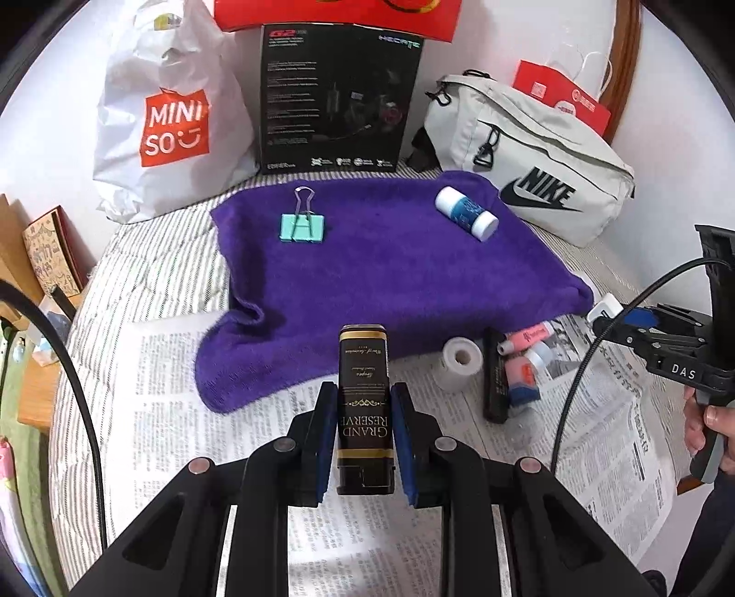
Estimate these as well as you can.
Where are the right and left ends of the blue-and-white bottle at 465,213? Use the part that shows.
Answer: 492,235 and 438,192
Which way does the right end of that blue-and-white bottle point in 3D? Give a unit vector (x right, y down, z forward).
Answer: x=0.58, y=0.69, z=-0.43
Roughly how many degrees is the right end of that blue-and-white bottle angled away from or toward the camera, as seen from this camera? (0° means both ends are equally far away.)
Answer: 23 deg toward the camera
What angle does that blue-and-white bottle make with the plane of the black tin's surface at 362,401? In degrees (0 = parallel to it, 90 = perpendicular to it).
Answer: 3 deg
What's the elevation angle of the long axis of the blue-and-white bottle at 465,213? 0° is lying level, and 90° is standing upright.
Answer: 3 deg
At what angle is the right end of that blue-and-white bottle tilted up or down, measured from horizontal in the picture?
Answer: 39 deg down
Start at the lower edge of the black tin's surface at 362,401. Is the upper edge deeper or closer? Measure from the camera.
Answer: deeper
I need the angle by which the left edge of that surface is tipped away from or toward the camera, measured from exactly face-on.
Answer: 2 deg away from the camera
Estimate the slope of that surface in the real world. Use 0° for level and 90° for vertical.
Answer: 11 deg
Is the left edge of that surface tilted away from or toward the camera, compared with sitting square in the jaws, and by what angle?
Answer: 3 deg away from the camera
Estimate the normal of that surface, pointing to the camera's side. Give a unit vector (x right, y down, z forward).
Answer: x=-0.02, y=-0.56, z=-0.83
